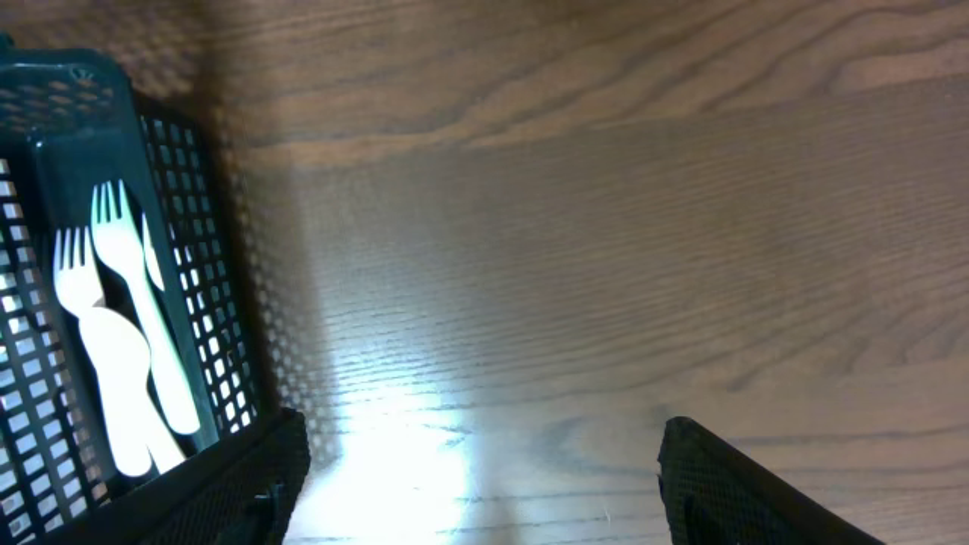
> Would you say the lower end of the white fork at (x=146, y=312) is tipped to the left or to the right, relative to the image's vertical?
Right.
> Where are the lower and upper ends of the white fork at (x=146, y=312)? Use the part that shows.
(x=192, y=433) and (x=98, y=184)
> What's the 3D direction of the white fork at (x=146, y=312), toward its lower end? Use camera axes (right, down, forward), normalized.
[0.23, 0.95, 0.19]
